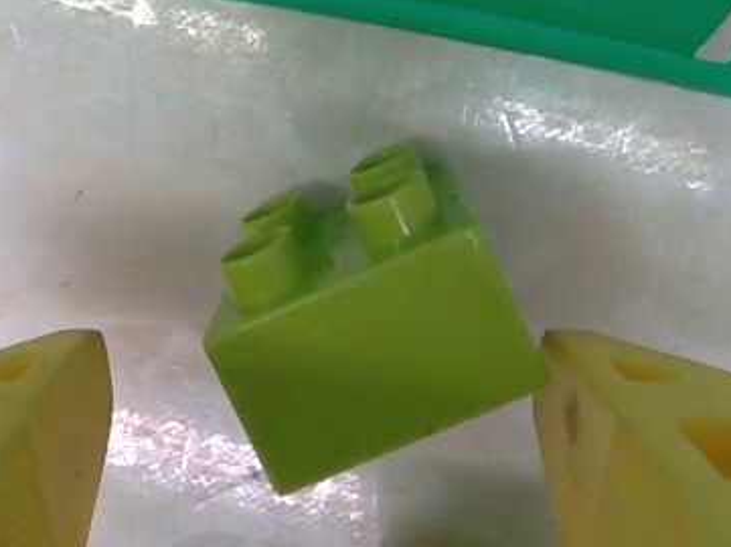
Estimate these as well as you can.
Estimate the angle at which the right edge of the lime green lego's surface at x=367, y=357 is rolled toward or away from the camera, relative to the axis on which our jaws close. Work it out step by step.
Normal (right, down, forward): [0.00, 0.33, -0.94]
Line between the fingertips: [1.00, -0.01, 0.06]
Result: Toward by 3°.

